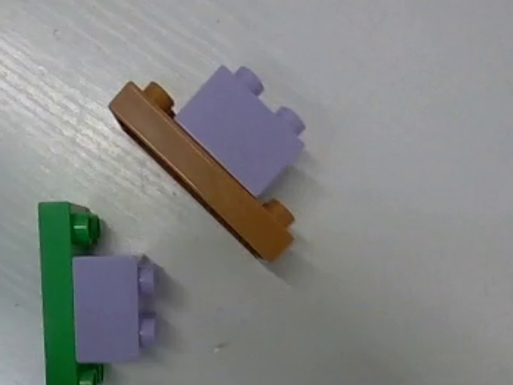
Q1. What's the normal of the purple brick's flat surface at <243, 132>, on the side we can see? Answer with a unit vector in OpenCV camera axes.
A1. (0.12, -0.12, -0.99)

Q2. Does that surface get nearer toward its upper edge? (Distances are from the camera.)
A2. No

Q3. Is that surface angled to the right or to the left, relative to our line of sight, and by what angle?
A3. 6 degrees right

